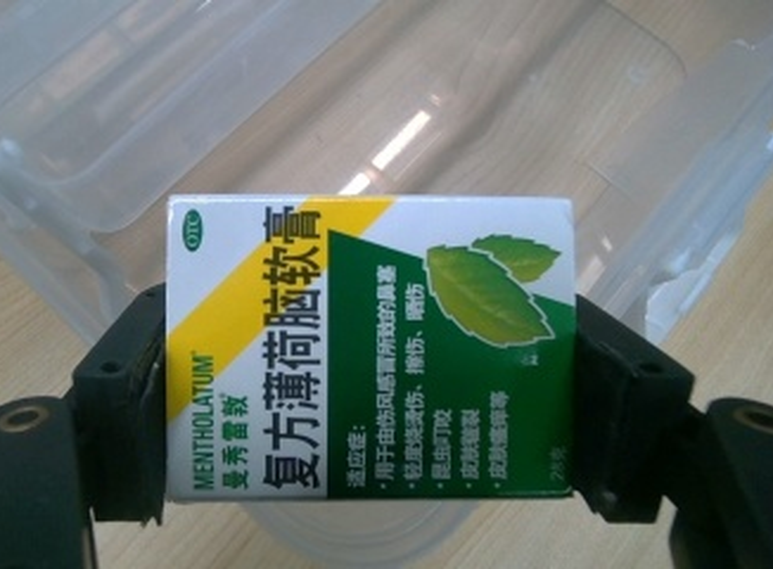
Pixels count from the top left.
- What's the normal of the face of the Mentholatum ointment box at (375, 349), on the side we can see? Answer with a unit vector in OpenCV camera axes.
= (0.17, -0.02, -0.99)
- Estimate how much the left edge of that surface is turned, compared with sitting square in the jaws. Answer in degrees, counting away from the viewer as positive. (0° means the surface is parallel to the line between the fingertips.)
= 0
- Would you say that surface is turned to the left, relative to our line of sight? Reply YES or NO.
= NO
